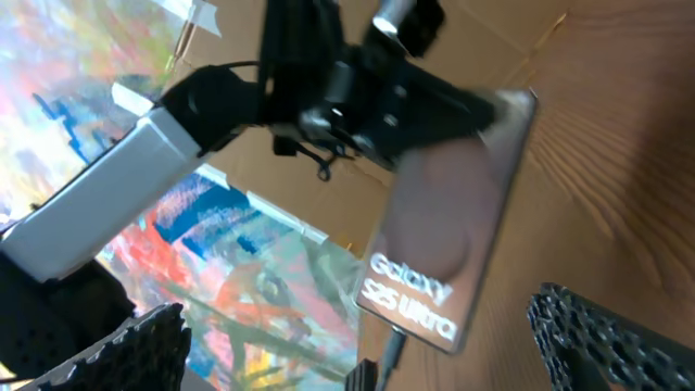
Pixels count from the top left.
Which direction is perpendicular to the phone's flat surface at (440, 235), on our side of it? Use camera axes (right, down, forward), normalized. [-0.50, -0.20, -0.84]
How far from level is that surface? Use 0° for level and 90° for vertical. 47°
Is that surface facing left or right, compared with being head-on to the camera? left
